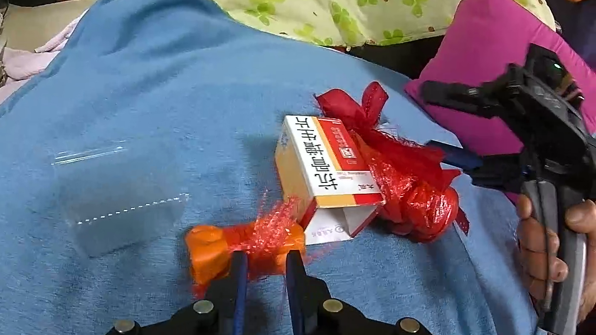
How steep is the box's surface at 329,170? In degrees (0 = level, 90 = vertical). 5°.
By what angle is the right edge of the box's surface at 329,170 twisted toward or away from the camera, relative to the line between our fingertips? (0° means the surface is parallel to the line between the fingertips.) Away from the camera by 7°.
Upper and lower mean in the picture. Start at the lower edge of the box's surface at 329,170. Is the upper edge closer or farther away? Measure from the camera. Farther away.
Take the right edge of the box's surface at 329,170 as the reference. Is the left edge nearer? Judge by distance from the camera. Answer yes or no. Yes.
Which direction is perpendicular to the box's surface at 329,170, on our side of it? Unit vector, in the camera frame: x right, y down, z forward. (0.24, -0.67, -0.70)
